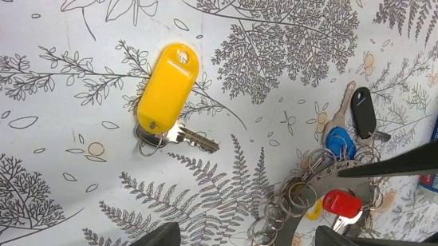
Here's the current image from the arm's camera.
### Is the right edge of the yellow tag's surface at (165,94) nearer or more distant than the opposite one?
more distant

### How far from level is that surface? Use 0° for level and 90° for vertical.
6 deg

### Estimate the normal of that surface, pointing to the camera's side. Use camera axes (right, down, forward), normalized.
(0.47, 0.13, -0.87)

